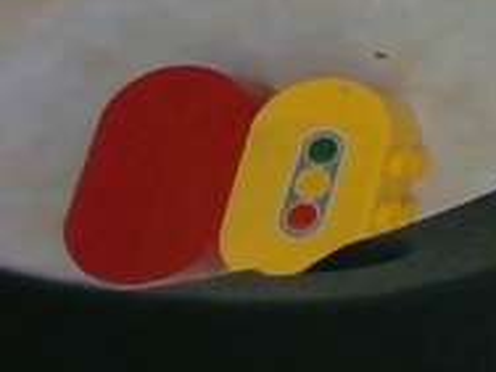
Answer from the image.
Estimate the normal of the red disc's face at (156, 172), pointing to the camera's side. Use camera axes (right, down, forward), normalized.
x=-0.34, y=-0.06, z=-0.94
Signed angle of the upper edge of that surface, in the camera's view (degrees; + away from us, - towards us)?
5
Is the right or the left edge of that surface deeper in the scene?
the left edge
